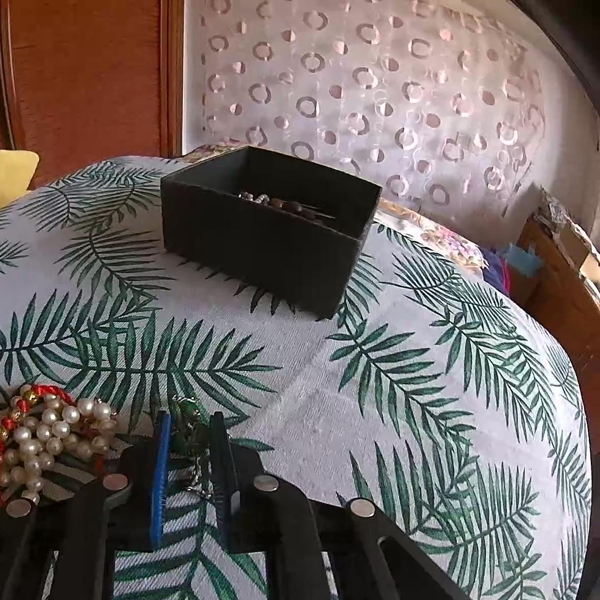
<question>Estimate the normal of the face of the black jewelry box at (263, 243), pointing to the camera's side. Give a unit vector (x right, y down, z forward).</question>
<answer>(-0.35, 0.54, -0.77)</answer>
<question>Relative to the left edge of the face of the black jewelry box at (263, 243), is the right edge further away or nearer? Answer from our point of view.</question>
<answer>nearer</answer>
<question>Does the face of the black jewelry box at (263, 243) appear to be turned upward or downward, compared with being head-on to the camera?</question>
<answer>down</answer>
